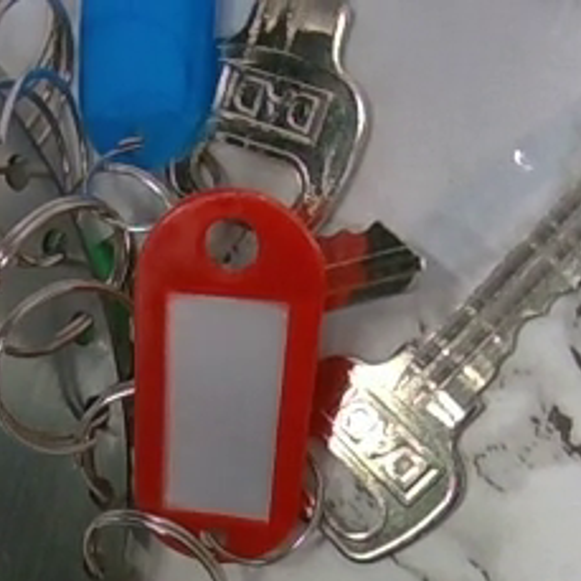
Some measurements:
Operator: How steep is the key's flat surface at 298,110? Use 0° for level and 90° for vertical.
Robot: 4 degrees
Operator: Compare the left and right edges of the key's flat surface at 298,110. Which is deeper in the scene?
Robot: left
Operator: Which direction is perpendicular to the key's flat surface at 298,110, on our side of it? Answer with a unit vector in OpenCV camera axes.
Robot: [-0.35, -0.01, -0.94]
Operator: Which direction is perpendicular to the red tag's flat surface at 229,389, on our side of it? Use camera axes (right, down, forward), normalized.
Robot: [-0.12, 0.34, -0.93]
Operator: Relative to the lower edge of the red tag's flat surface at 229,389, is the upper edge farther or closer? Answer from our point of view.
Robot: closer
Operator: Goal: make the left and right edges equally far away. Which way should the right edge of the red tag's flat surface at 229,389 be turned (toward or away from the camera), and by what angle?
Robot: turn it 11 degrees away from the camera
